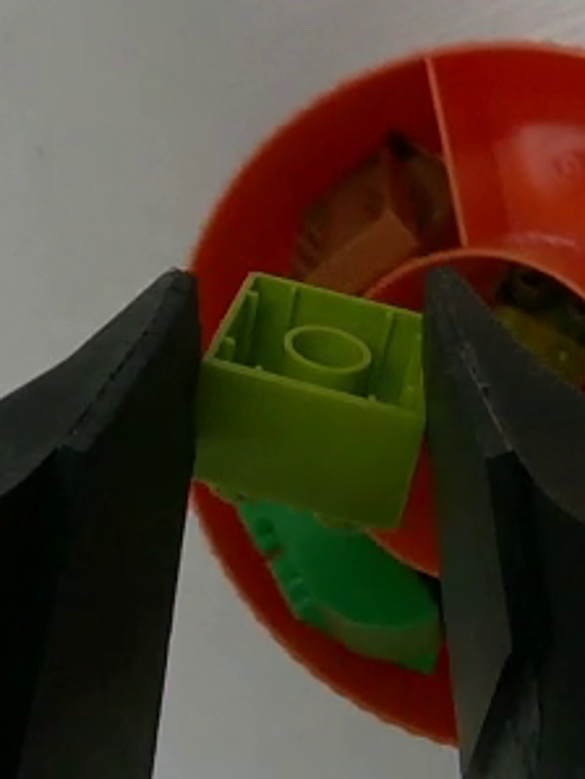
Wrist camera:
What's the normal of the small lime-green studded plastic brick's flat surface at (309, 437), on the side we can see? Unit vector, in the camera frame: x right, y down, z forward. [-0.09, 0.38, -0.92]
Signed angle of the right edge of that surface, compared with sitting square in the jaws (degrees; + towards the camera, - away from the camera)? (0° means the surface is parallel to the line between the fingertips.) 2
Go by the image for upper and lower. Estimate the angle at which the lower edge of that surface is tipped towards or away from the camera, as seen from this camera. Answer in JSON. {"direction": "away", "degrees": 25}
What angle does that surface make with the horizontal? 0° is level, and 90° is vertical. 19°
